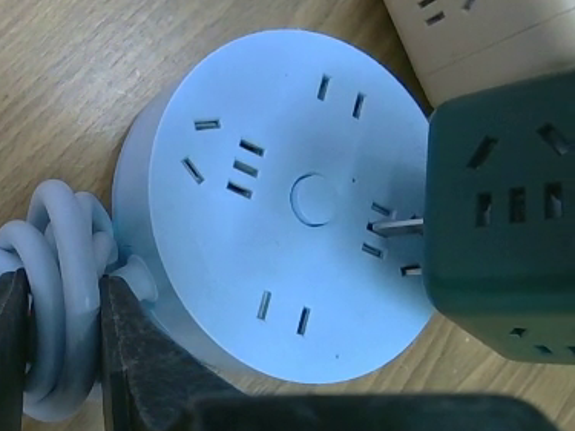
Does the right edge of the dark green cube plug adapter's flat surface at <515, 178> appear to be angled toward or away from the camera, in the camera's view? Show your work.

Normal (right, down, forward): (-0.59, -0.32, -0.74)
Result: Toward the camera.

